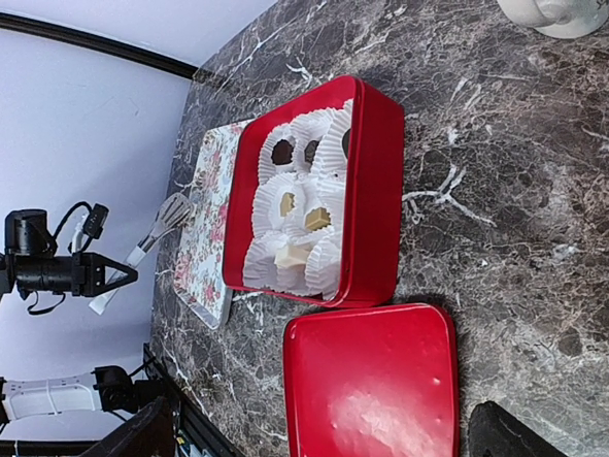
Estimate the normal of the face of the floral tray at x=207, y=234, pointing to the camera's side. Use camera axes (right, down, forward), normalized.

(-0.77, -0.16, -0.62)

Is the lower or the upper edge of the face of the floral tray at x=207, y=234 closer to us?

The lower edge.

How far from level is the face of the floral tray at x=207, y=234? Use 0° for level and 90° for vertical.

0°.

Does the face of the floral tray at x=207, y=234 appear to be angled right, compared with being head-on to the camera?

No.

